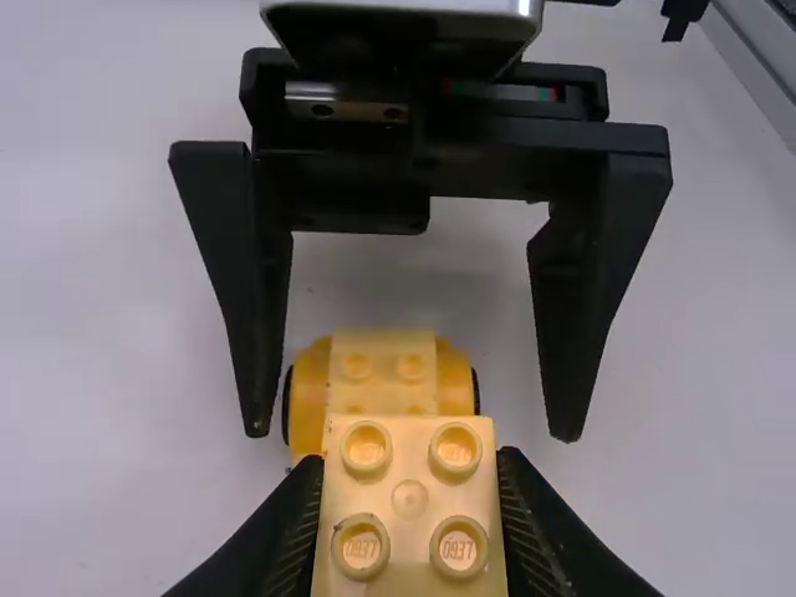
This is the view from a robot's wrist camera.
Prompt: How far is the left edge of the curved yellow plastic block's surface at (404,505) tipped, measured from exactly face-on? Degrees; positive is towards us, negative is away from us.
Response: 0

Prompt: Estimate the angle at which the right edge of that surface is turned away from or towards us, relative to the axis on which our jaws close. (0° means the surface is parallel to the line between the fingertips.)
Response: 1 degree away from us.

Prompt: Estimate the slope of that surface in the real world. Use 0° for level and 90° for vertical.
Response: 9 degrees.

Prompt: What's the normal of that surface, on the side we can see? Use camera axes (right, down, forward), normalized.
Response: x=-0.01, y=-0.47, z=-0.88

